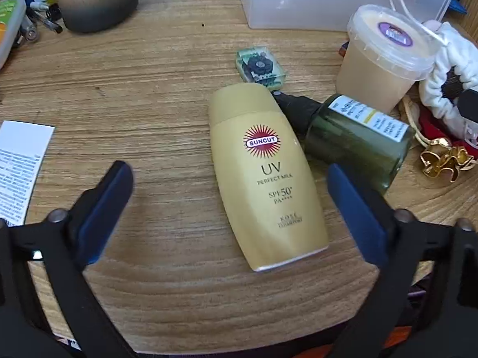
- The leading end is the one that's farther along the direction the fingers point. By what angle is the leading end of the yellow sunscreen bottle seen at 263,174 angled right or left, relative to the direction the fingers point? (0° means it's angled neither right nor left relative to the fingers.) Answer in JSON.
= {"direction": "left", "degrees": 18}
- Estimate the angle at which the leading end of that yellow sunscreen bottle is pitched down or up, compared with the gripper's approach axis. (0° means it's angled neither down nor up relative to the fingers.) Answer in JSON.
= {"direction": "up", "degrees": 38}
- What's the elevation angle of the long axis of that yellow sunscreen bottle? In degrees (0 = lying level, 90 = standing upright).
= 4°
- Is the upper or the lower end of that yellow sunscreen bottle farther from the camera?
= upper
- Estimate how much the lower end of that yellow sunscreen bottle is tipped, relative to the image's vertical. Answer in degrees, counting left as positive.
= -19
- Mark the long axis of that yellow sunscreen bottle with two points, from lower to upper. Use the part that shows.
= 293,263 and 231,84
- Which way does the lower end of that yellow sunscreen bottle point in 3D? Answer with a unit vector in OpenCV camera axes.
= [0.27, 0.92, -0.28]
